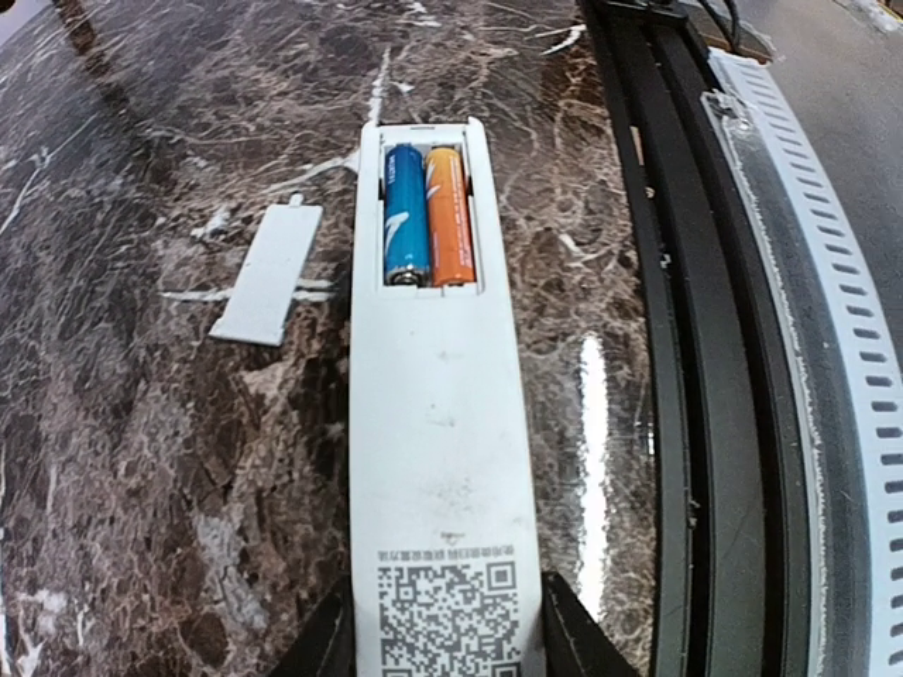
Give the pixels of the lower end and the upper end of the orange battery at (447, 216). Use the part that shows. (452, 285) and (442, 148)
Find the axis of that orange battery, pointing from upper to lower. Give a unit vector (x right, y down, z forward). [0.06, 0.90, -0.43]
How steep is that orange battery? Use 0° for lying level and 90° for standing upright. 1°.
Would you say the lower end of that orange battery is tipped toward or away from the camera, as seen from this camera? Toward the camera.
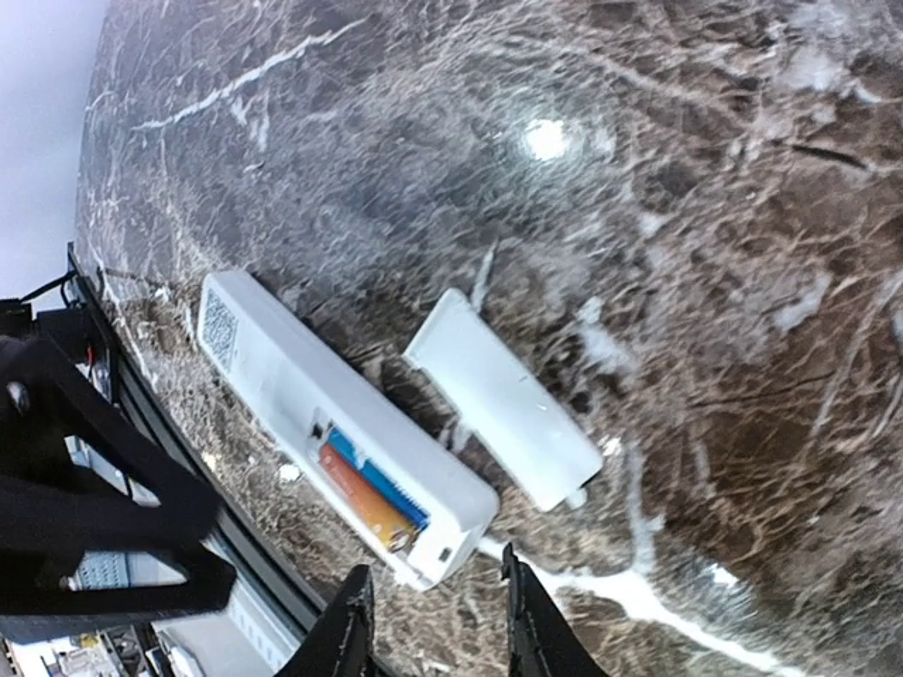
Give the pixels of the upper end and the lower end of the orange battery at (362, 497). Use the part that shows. (320, 447) and (406, 545)
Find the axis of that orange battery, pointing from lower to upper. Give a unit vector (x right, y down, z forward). [-0.68, -0.53, 0.51]
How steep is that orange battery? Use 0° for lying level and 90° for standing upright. 4°.
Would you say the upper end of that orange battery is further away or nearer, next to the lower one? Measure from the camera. Further away.
